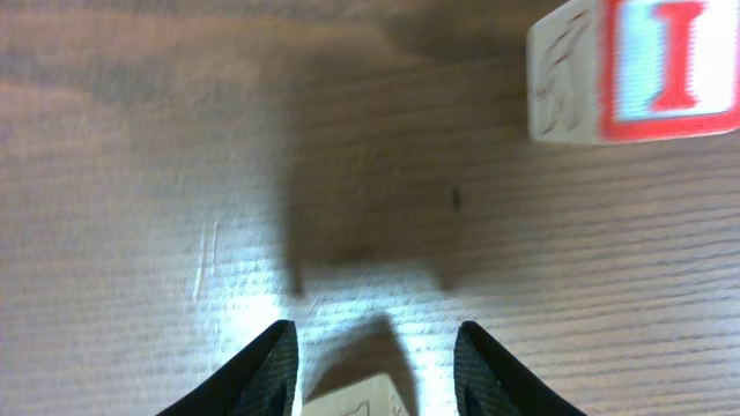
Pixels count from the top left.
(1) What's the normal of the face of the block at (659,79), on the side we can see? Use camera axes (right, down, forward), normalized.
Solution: [-0.01, 0.19, -0.98]
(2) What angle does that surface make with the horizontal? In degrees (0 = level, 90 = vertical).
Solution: 2 deg
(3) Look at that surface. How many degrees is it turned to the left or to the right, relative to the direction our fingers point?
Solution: 0 deg
